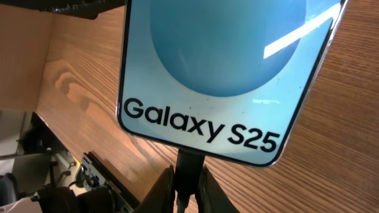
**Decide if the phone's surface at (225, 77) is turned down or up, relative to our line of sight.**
Down

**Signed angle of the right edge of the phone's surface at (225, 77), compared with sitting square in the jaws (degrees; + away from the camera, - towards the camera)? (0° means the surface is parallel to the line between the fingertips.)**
-9

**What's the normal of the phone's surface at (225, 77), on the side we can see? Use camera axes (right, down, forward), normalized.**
[-0.16, 0.31, -0.94]

